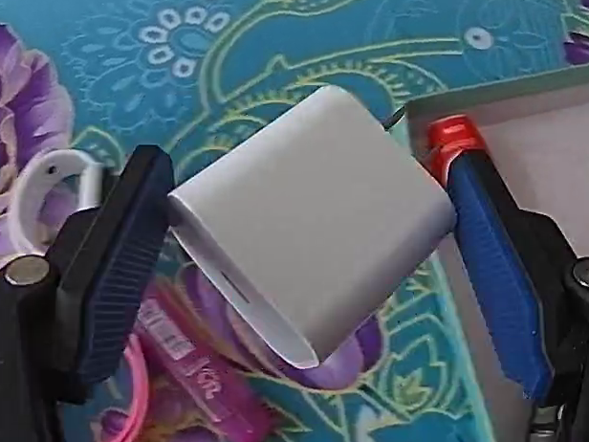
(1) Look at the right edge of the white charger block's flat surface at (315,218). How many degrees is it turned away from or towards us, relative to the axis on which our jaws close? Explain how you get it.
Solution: Normal (right, down, forward): x=0.19, y=-0.26, z=-0.95
Line between the fingertips: x=1.00, y=0.00, z=0.00
Result: away by 11°
